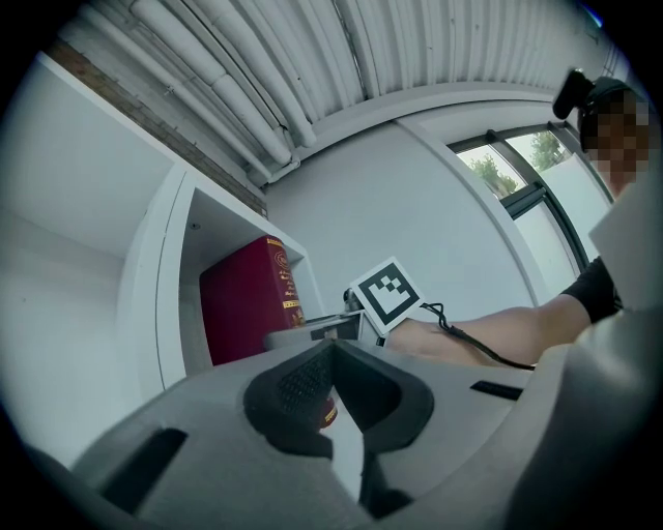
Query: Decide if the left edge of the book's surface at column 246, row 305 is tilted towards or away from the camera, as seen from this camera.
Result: Away
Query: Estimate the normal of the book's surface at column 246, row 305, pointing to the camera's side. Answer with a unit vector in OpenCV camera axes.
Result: [-0.31, -0.26, -0.91]
